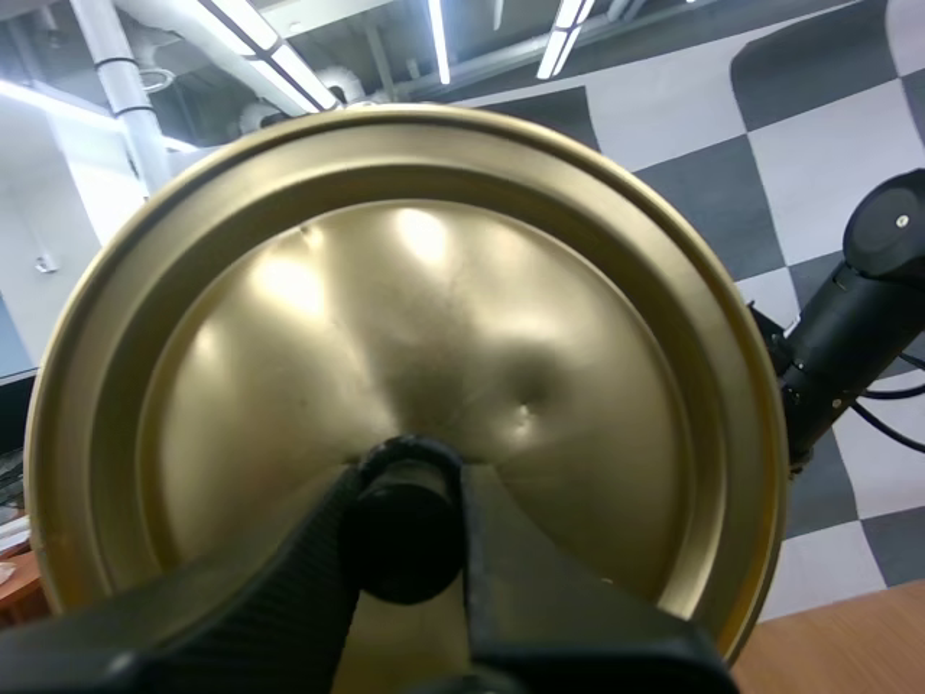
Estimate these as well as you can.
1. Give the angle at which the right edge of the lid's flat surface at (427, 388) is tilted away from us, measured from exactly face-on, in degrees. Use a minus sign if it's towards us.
-4
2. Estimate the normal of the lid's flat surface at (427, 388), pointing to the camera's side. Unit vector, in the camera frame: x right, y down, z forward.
[0.00, -0.01, -1.00]
